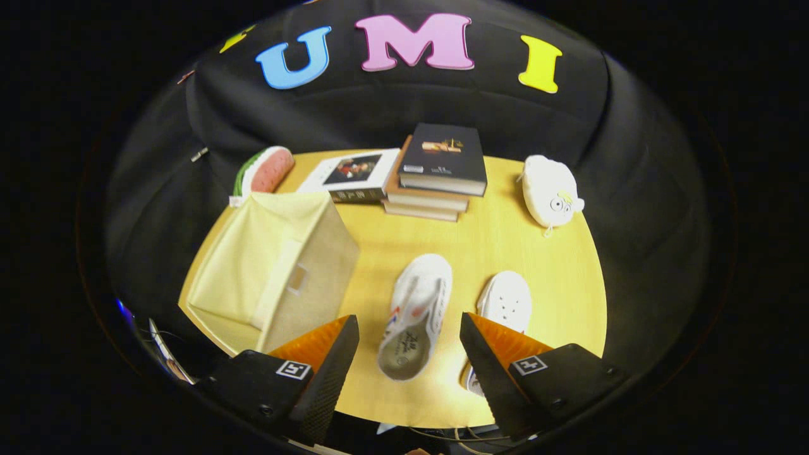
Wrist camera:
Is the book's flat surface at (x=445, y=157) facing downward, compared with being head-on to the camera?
no
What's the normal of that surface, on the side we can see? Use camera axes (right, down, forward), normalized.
[-0.07, -0.60, -0.80]
